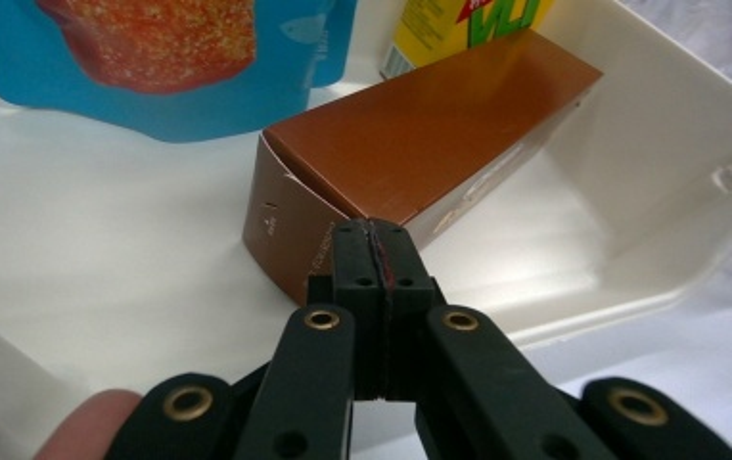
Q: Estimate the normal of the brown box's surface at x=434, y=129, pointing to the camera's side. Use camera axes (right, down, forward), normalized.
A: [0.29, -0.62, -0.73]
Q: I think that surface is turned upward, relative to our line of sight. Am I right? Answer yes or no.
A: Yes
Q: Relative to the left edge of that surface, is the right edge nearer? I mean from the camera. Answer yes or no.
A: No
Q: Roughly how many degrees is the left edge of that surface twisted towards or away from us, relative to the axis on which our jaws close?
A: Towards us by 12°
